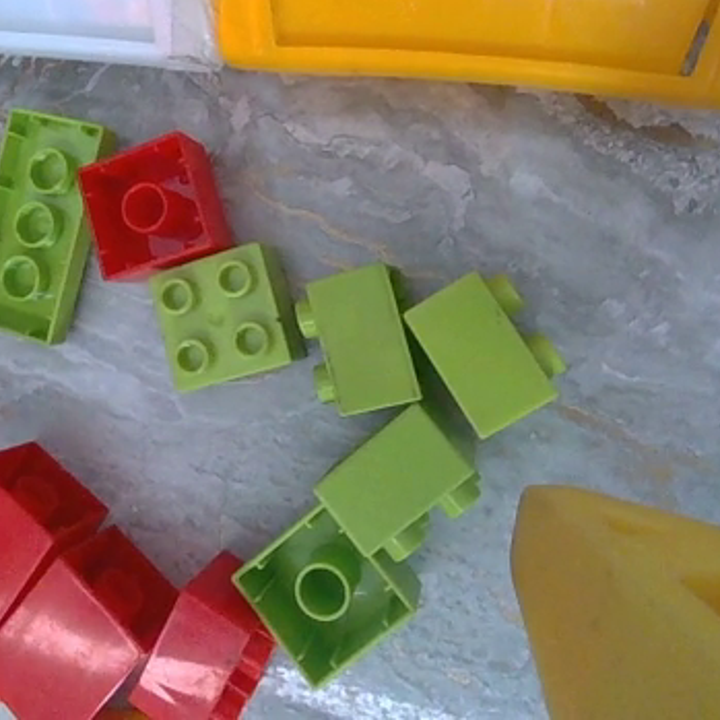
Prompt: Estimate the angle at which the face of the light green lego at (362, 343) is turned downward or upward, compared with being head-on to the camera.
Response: 2° downward

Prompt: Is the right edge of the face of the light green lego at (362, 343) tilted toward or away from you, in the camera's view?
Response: toward me

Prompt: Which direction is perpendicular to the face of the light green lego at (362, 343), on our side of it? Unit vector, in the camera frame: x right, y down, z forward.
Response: [-0.15, 0.06, -0.99]

